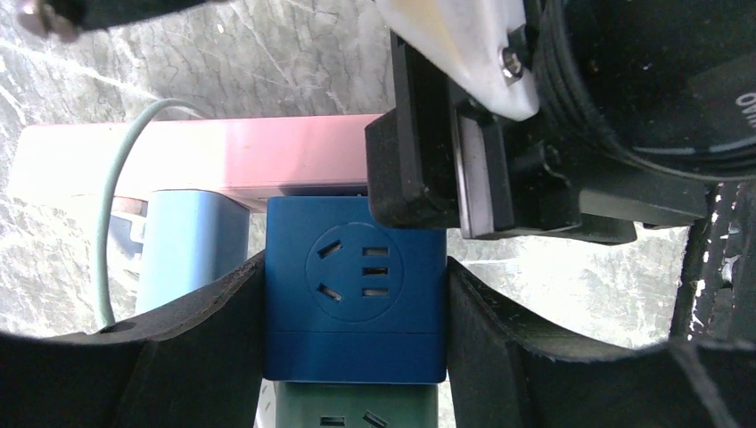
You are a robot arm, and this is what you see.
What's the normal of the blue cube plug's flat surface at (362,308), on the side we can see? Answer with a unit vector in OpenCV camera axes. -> x=-0.05, y=-0.15, z=-0.99
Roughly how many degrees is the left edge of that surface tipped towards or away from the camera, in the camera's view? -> 5 deg away from the camera
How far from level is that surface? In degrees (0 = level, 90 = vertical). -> 23 deg
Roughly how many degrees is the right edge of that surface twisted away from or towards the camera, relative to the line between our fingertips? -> 3 deg towards the camera
